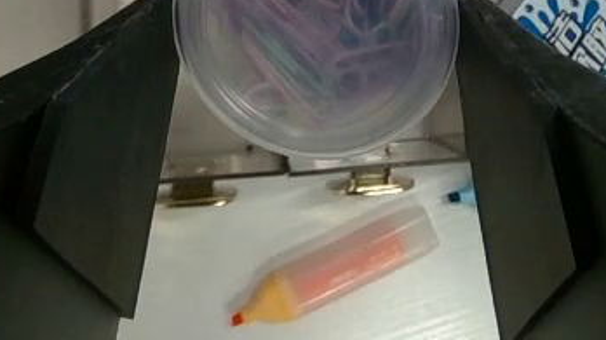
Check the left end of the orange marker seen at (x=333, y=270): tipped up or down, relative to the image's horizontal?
Down
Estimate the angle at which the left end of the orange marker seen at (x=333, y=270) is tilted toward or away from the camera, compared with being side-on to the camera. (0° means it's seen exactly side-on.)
Toward by 3 degrees
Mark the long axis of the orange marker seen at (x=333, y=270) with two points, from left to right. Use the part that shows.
(x=231, y=321) and (x=429, y=222)
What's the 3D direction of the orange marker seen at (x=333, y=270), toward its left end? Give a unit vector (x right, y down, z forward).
x=-0.92, y=0.39, z=-0.07
